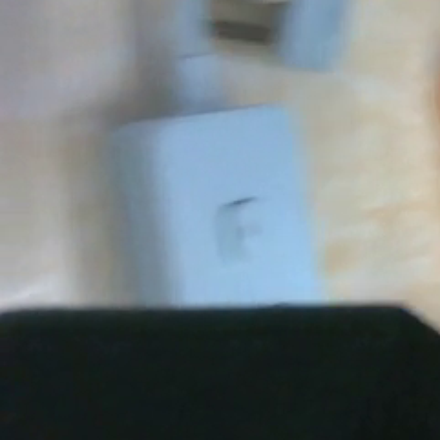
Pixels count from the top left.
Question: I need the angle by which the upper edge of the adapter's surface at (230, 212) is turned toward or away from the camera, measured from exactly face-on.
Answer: Toward by 3 deg

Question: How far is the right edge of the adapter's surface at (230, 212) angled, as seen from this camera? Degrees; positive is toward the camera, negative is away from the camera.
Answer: -32

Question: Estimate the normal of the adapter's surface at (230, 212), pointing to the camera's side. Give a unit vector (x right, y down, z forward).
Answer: x=0.52, y=0.05, z=-0.86

